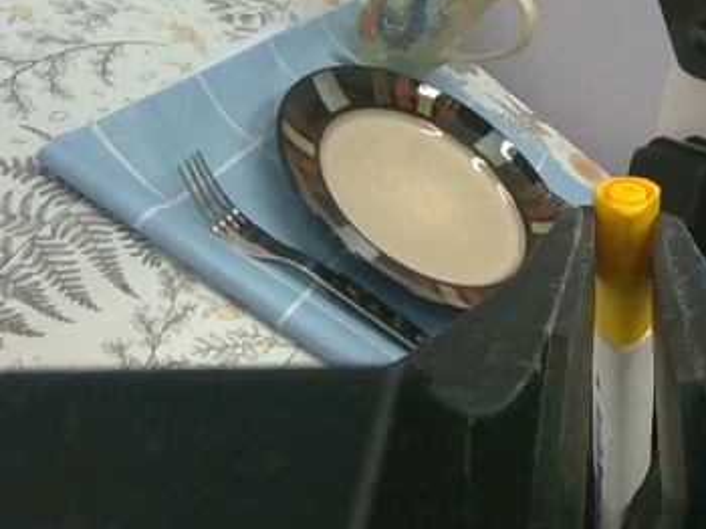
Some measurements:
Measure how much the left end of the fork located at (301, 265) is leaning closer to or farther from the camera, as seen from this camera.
4° farther.
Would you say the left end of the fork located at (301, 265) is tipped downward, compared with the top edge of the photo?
No.
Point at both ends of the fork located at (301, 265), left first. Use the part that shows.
(167, 180) and (426, 342)
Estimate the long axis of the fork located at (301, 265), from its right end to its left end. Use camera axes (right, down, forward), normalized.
x=-0.83, y=-0.56, z=0.02
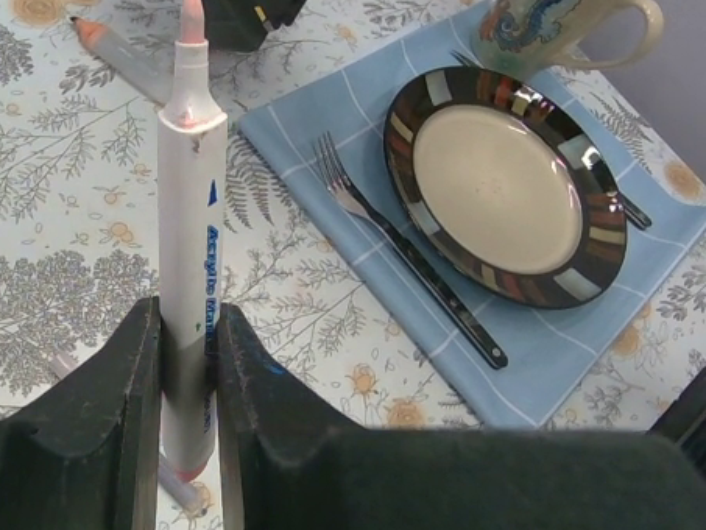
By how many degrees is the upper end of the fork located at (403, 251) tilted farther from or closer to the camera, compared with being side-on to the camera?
0°.
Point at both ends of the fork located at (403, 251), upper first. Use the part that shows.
(308, 148) and (508, 364)
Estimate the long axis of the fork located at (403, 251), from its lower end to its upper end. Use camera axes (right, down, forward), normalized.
x=-0.66, y=-0.75, z=0.03
